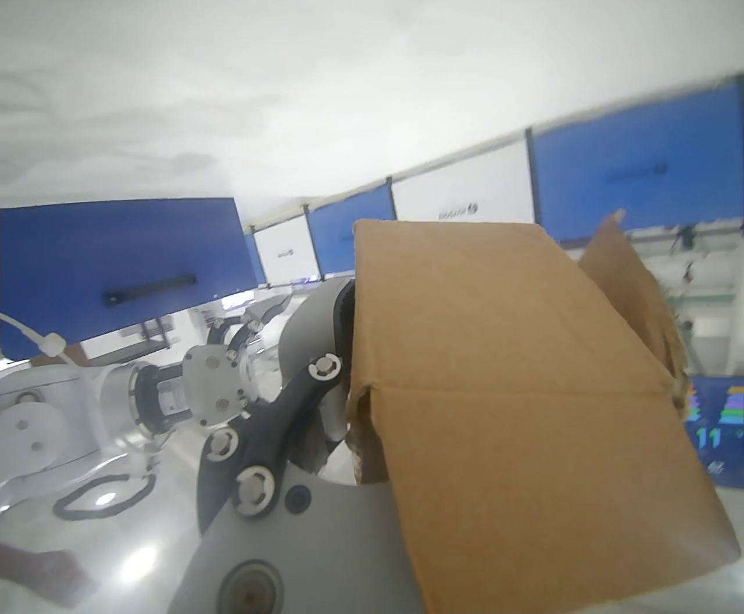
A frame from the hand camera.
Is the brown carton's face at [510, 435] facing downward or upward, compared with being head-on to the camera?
up
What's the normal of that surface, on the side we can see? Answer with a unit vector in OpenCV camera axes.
[0.02, -0.67, -0.74]
